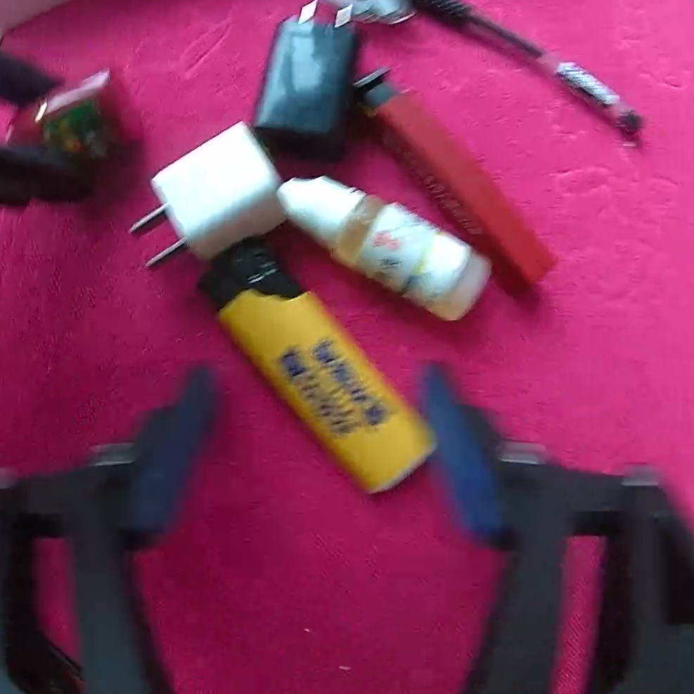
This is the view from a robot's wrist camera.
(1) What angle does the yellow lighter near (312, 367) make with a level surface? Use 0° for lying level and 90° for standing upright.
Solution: 1 deg
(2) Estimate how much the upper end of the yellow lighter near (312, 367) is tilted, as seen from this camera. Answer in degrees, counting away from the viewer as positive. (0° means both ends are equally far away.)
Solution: -2
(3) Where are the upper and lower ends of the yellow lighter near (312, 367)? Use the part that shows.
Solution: (220, 253) and (408, 477)
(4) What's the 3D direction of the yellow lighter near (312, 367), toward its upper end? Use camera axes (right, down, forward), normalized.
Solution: x=-0.64, y=-0.77, z=-0.04
